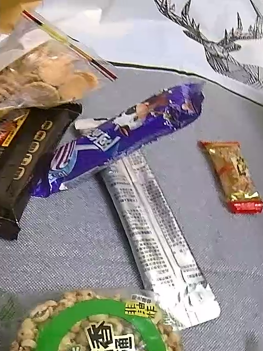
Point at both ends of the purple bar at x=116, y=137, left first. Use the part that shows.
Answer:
x=29, y=191 and x=207, y=92
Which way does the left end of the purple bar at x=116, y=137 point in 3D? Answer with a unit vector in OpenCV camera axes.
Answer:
x=-0.83, y=0.44, z=0.34
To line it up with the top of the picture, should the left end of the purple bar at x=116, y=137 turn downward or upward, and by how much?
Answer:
turn it up by 29 degrees
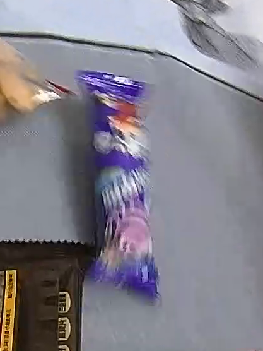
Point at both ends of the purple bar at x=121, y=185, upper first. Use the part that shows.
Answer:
x=114, y=69 and x=124, y=301
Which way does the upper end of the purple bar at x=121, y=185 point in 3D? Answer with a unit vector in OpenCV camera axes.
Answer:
x=-0.04, y=-0.82, z=0.57
